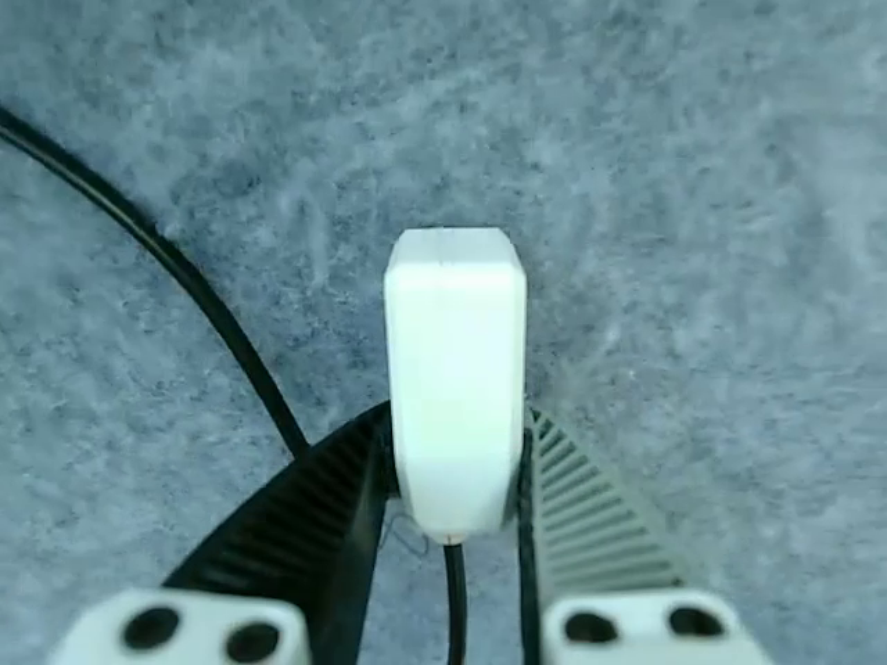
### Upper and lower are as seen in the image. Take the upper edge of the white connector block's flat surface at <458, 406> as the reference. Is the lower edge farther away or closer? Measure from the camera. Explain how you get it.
Normal (right, down, forward): (-0.01, 0.41, -0.91)
Result: Farther away.

